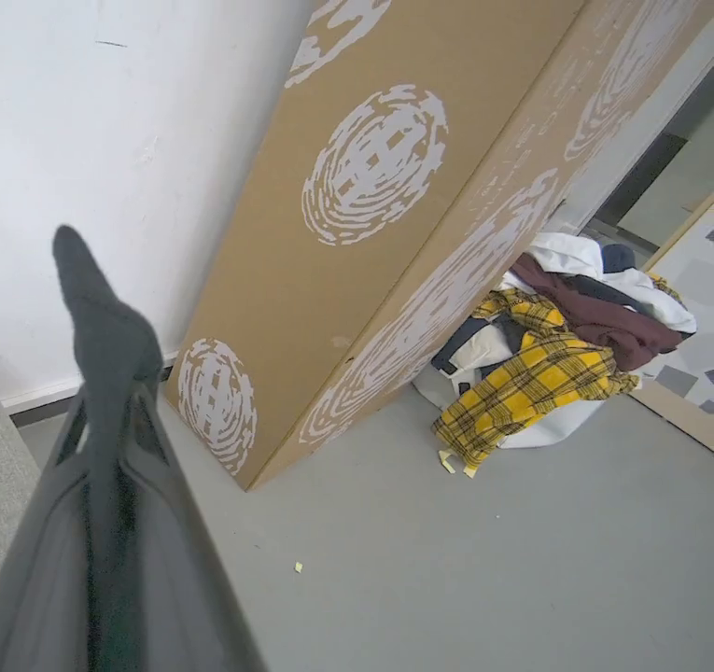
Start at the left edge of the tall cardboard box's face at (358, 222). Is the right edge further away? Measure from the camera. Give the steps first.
Normal (right, down, forward): x=-0.51, y=0.23, z=-0.83
Result: no

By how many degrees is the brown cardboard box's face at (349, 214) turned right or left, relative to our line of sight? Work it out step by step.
Normal (right, down, forward): x=-0.51, y=0.23, z=-0.83
Result: 31 degrees left

